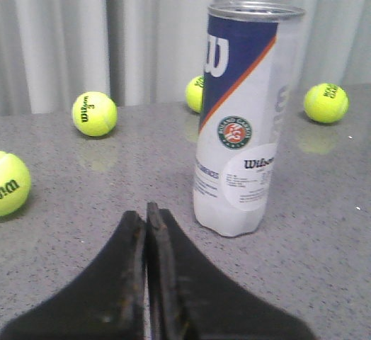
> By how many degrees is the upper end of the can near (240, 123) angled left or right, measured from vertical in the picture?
9 degrees right
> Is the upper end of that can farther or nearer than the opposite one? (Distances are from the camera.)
nearer
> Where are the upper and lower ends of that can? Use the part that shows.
(258, 1) and (223, 235)
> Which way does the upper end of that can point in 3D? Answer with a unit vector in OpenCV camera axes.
[0.07, -0.87, -0.50]
